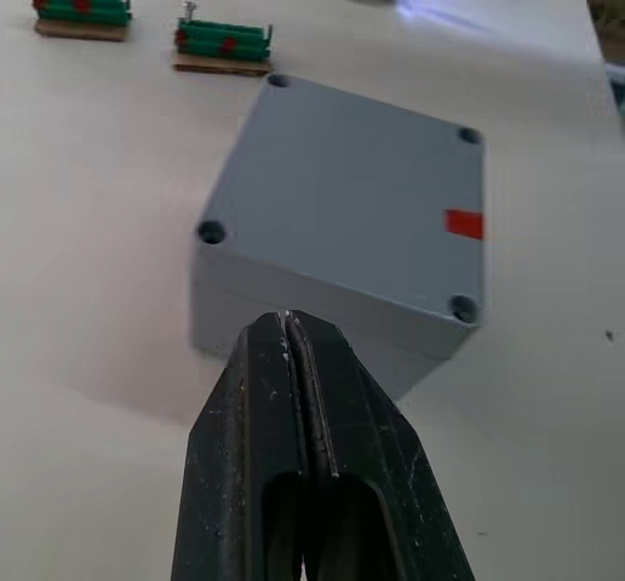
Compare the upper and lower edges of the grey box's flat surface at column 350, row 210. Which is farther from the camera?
Upper

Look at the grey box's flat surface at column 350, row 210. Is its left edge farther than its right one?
No

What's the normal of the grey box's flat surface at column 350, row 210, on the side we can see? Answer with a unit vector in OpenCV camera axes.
[0.24, -0.56, -0.79]

